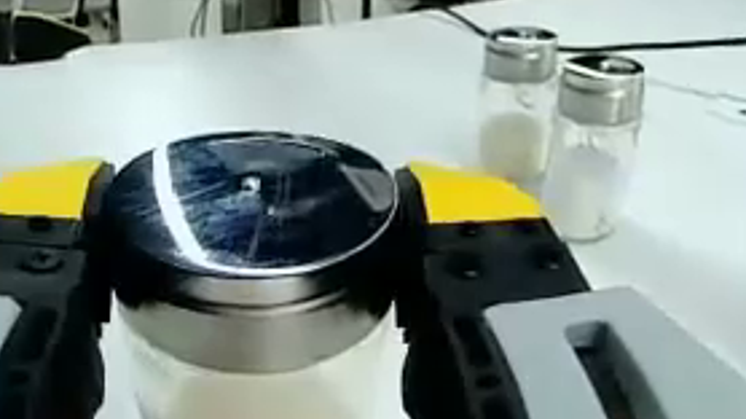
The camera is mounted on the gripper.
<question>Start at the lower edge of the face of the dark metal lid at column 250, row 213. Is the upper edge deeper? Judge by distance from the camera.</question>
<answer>yes</answer>
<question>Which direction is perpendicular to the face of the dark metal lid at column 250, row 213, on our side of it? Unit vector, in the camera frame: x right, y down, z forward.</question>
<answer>(0.04, -0.82, -0.57)</answer>
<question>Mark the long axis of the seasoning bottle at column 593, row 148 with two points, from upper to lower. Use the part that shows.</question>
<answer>column 608, row 54 and column 570, row 240</answer>
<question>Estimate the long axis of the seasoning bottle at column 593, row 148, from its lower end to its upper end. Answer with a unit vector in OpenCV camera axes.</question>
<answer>(0.09, -0.87, -0.49)</answer>
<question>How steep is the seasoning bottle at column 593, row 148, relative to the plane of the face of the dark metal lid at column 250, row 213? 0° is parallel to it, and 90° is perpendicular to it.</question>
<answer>84°</answer>
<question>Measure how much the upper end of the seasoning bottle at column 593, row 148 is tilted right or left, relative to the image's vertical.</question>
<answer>12° right</answer>
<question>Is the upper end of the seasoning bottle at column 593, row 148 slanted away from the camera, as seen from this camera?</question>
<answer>no</answer>
